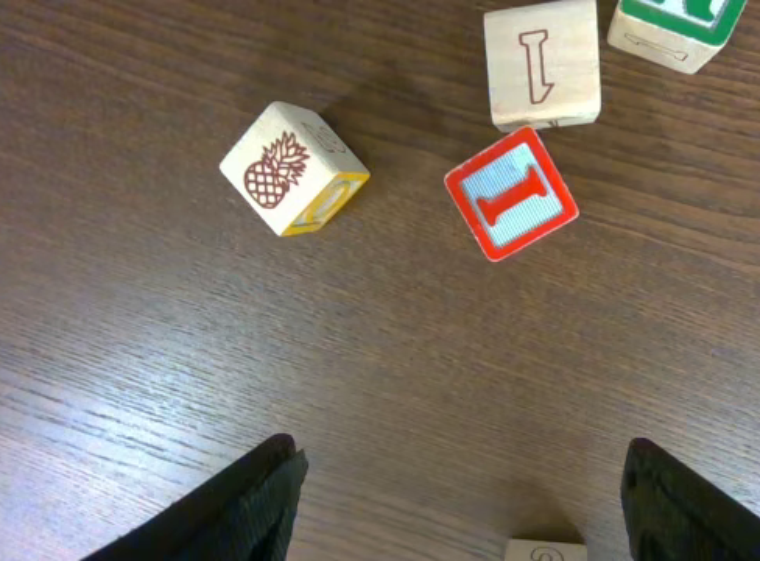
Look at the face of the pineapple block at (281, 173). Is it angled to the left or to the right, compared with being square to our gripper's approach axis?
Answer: to the left
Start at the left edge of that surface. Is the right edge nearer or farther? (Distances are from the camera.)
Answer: nearer
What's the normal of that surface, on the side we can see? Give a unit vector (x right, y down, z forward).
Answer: [-0.32, 0.18, -0.93]
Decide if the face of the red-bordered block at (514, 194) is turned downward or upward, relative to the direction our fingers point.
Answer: upward
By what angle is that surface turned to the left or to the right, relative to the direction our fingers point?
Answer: to the left by 11 degrees
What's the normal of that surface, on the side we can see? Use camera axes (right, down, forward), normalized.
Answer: [-0.34, 0.16, -0.93]
